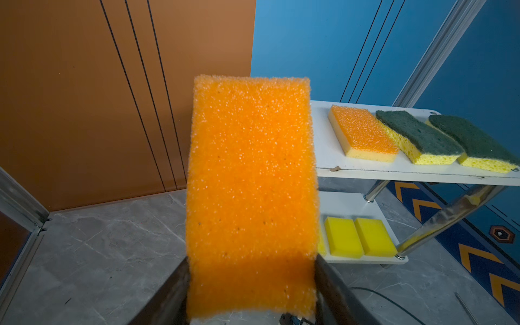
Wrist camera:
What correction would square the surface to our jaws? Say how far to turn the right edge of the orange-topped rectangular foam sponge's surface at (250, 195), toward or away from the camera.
turn it 2 deg toward the camera
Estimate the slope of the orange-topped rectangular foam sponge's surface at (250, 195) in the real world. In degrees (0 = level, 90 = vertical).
34 deg
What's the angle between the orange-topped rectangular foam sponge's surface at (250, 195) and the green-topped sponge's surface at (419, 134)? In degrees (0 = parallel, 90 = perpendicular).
33 deg
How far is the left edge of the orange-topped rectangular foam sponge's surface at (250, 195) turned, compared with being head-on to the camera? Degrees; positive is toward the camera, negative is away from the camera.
2
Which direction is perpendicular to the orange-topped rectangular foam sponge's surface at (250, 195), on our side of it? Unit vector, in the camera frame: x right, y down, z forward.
[0.08, -0.23, -0.97]
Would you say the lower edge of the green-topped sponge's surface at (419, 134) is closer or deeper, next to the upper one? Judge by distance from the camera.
closer
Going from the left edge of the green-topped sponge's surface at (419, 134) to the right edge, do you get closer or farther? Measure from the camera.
farther
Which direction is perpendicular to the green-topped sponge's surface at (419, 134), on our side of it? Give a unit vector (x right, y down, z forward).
[0.08, -0.72, -0.68]
